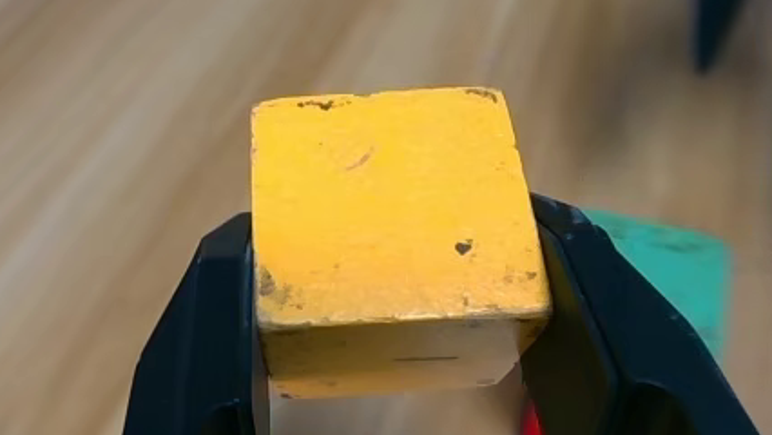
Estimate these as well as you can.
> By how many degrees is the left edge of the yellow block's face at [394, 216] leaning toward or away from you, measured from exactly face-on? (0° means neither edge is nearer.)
toward me by 2°
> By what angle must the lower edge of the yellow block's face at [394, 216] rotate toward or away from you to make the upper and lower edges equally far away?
turn it away from me by 27°
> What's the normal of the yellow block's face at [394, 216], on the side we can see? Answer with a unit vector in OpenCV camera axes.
[0.03, -0.45, -0.89]
